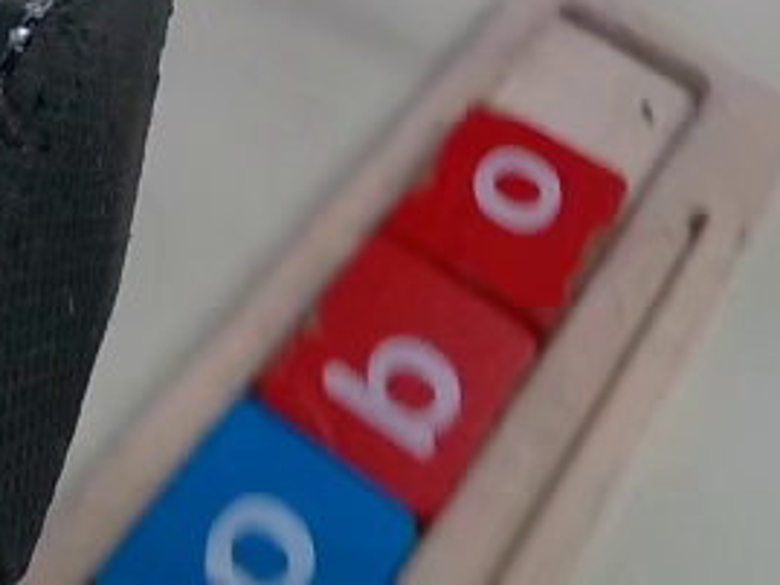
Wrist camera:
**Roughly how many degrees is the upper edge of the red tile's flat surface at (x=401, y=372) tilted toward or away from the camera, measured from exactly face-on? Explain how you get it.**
Normal (right, down, forward): [0.10, -0.44, -0.89]
Result: 23° away

